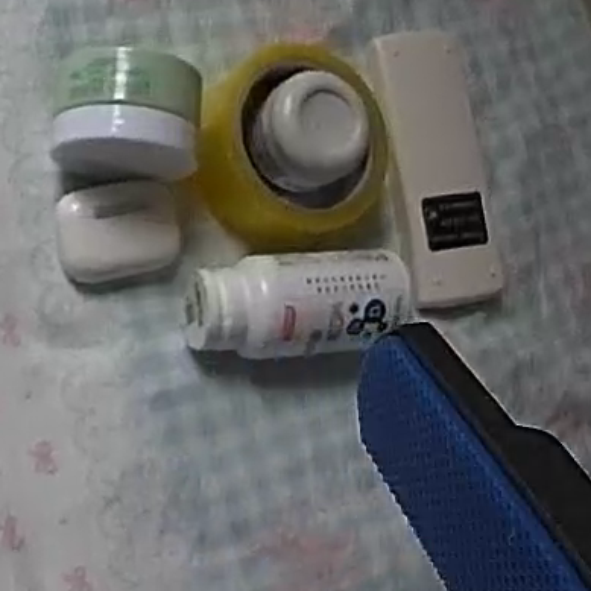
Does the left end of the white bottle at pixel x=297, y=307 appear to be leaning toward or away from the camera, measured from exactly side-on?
toward
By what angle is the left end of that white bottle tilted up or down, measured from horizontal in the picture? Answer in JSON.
{"direction": "down", "degrees": 7}
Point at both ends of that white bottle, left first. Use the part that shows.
x=183, y=320 and x=411, y=291
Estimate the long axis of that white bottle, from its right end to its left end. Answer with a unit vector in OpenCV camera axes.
x=-0.94, y=0.10, z=-0.33
